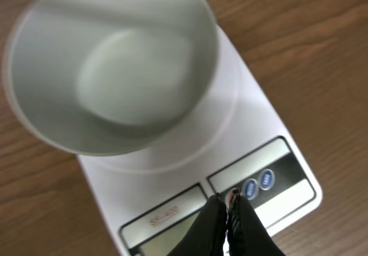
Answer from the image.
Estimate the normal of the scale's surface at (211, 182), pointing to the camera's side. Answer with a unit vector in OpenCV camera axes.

[-0.14, -0.15, -0.98]

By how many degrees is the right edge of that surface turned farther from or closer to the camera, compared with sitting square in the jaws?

farther by 2 degrees

